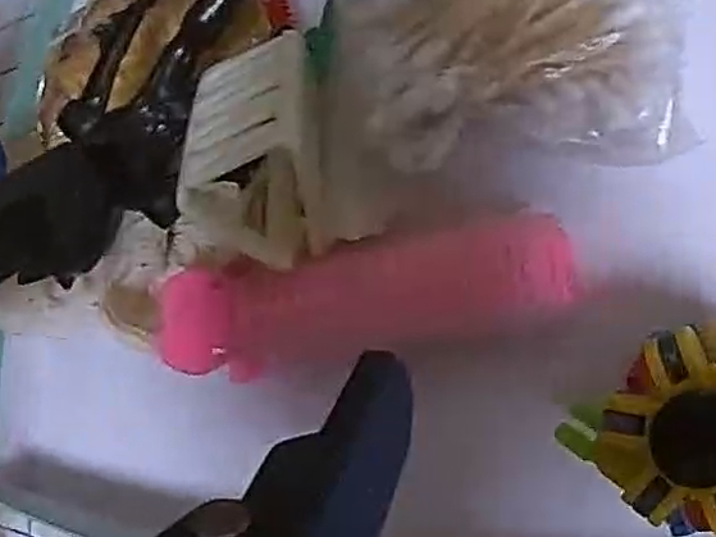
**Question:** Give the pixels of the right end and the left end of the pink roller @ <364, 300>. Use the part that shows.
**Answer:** <572, 253> and <156, 341>

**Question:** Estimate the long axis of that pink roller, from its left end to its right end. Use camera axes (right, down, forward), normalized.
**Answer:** [0.86, -0.20, -0.46]

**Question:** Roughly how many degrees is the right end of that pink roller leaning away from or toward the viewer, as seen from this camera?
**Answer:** toward by 30 degrees

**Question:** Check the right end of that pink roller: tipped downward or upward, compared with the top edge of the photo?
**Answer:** up

